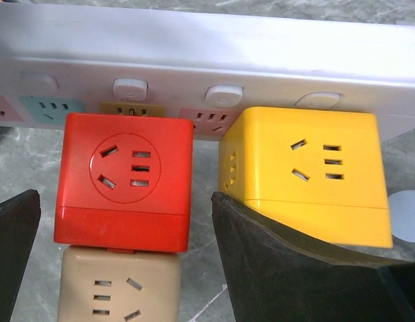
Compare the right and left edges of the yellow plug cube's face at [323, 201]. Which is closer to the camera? The left edge.
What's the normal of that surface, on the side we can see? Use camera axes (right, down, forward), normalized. x=0.20, y=-0.22, z=-0.96
